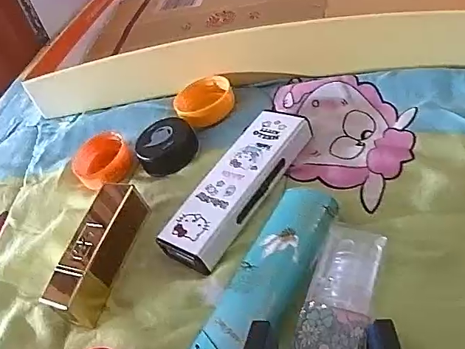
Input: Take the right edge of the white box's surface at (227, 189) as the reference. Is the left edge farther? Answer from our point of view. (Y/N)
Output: Y
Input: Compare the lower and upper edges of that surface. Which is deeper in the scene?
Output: The upper edge
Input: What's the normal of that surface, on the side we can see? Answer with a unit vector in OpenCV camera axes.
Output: [-0.35, -0.68, -0.64]
